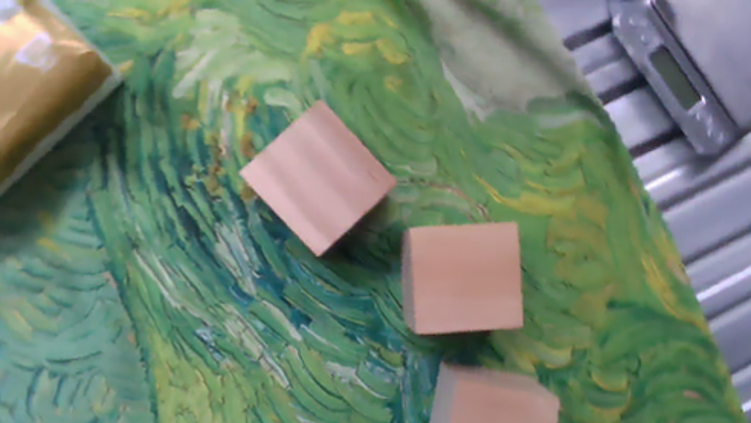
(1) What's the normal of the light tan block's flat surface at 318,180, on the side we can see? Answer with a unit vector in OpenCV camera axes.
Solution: (0.05, -0.08, -0.99)
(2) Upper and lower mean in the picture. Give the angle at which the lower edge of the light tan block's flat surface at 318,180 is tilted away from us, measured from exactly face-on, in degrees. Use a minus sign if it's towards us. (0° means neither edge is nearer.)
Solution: -7
